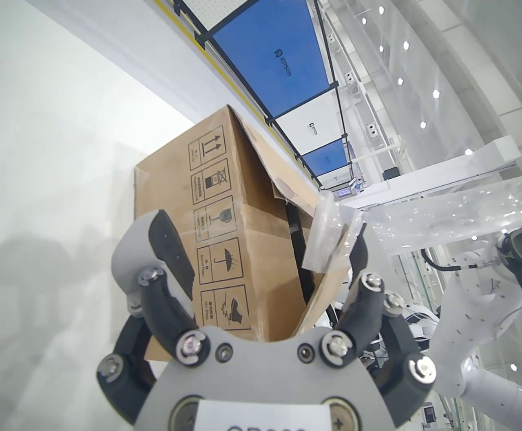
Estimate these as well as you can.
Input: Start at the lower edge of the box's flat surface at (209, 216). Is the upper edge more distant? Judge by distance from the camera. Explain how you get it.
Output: Normal (right, down, forward): x=-0.48, y=-0.15, z=-0.86
Result: Yes
